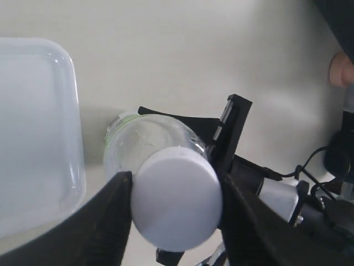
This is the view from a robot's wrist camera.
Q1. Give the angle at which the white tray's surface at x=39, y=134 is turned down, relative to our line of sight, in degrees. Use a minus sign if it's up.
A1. 14

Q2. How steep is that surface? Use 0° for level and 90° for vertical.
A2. 1°

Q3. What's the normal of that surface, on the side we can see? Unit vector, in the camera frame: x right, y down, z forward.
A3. [0.55, 0.23, -0.81]

